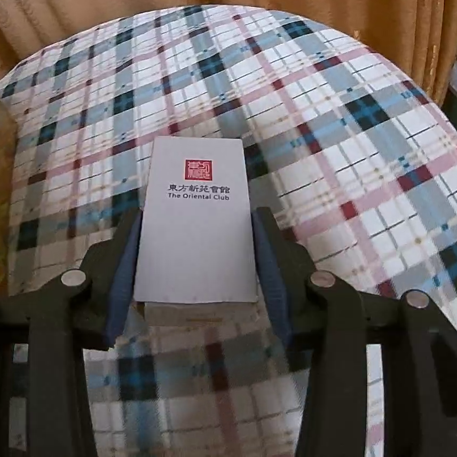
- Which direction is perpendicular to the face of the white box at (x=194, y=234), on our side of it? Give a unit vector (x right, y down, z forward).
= x=0.12, y=-0.49, z=-0.86
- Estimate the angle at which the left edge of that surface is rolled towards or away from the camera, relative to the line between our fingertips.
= towards the camera by 2 deg
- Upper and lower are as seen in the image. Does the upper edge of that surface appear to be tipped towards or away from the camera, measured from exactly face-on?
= away from the camera
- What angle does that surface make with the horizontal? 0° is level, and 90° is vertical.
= 22 deg
